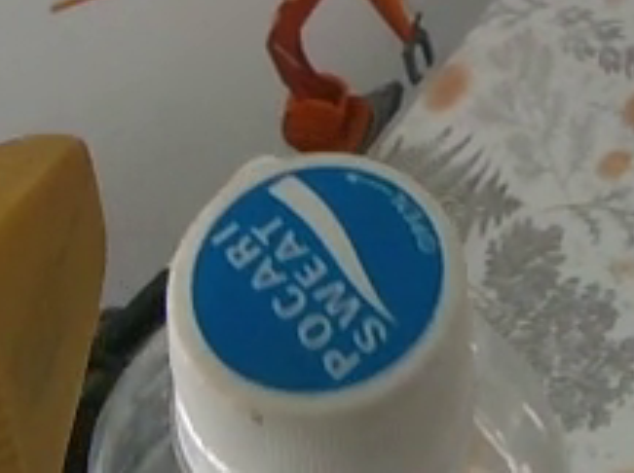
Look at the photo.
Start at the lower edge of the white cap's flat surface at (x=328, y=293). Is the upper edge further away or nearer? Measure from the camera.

Further away

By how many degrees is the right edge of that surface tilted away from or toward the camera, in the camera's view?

5° toward

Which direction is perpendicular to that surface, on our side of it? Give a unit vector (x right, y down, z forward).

(-0.07, -0.54, -0.84)

